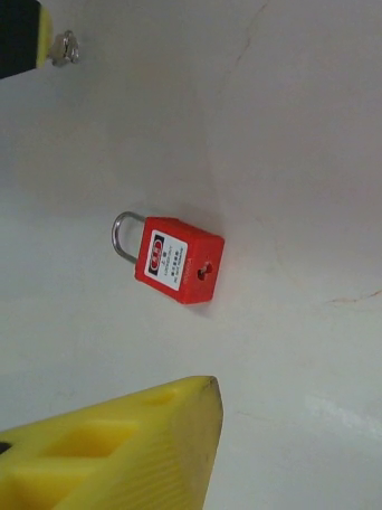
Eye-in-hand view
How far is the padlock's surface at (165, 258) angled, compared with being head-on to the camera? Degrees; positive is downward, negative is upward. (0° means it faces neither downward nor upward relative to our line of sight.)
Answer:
2
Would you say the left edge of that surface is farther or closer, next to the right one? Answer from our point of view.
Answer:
Farther.
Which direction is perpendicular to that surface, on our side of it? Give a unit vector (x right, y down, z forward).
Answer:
x=-0.75, y=0.01, z=-0.66
